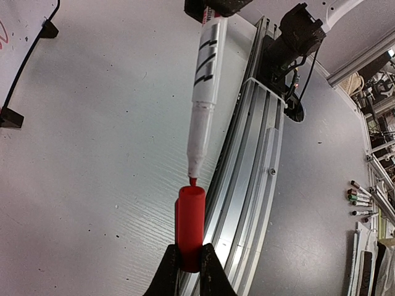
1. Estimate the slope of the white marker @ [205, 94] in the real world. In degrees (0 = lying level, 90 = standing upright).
32°.
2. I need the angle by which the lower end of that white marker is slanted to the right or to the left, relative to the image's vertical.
Left by 8°.
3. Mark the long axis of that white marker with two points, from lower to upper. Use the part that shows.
[193, 180] and [216, 8]
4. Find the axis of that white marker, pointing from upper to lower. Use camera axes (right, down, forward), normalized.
x=-0.14, y=0.98, z=0.14
